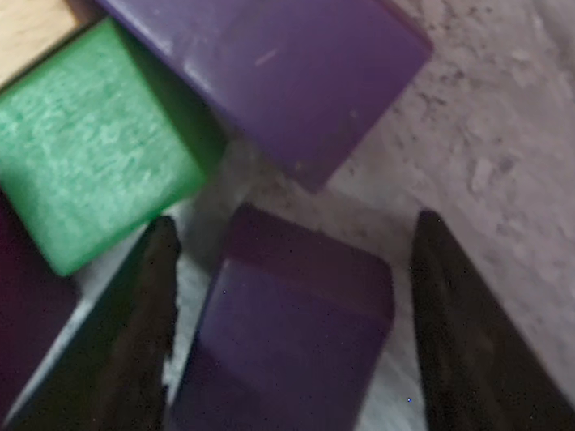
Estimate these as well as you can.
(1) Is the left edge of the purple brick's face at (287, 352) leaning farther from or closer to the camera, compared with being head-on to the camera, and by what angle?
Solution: Farther from the camera by 1°
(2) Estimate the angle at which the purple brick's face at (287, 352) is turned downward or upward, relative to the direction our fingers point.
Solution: Upward by 27°
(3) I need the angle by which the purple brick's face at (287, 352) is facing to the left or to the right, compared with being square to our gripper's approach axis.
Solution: 0°
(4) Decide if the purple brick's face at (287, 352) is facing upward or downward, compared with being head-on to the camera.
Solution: Downward
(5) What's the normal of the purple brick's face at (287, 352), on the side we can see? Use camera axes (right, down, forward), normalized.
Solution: x=-0.01, y=0.42, z=-0.91
